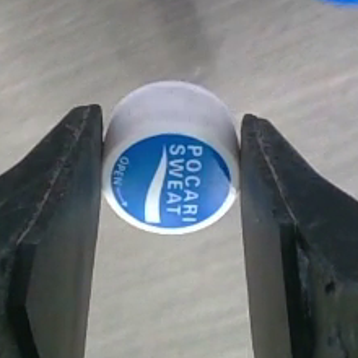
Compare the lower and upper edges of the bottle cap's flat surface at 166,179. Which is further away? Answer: Lower.
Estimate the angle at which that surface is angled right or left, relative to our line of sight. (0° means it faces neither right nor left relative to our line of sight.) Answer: 0°.
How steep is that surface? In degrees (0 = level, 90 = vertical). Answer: 11°.
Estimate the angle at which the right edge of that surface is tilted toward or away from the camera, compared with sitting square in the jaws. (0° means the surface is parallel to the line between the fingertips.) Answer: 2° away.
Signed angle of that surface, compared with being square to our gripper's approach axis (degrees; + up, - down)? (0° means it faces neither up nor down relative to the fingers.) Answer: 36
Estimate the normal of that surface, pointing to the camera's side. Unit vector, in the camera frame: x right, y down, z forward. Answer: [0.02, 0.42, -0.91]
